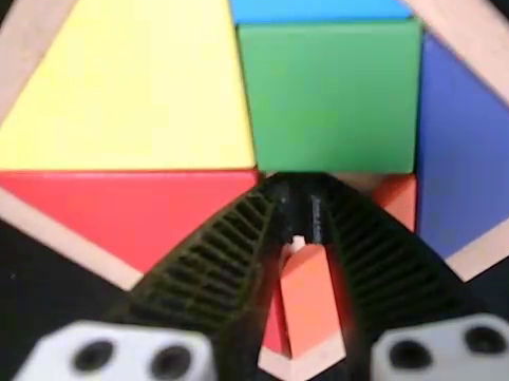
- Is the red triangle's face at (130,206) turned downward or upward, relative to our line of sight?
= Down
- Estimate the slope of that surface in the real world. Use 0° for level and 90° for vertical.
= 2°
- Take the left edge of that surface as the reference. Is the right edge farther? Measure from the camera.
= No
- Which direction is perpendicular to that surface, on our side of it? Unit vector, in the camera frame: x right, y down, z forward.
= x=-0.19, y=0.62, z=-0.76
